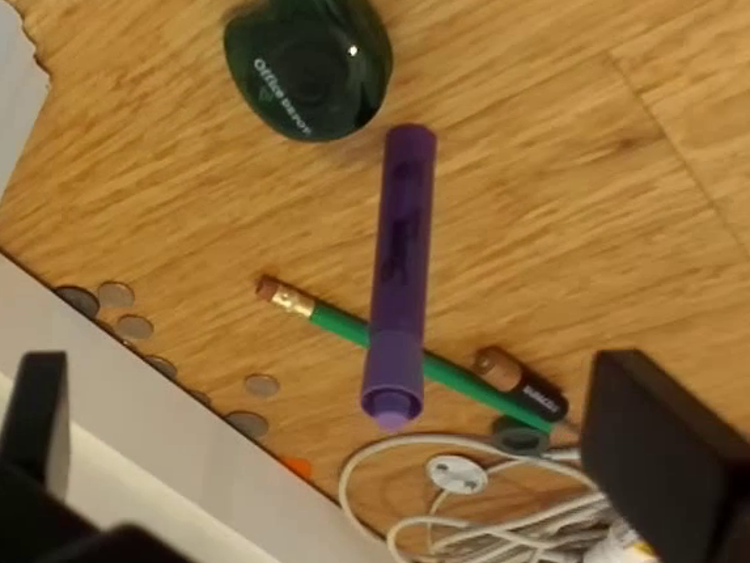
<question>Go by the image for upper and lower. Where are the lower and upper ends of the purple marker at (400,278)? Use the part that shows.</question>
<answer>(386,429) and (413,124)</answer>
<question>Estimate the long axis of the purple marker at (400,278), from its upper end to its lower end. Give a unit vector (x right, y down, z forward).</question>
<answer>[-0.08, 0.74, -0.67]</answer>
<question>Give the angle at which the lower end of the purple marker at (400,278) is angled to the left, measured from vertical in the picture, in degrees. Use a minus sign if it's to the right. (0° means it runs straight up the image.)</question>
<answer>5</answer>
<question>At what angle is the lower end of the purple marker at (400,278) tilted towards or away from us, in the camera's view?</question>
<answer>43° towards</answer>
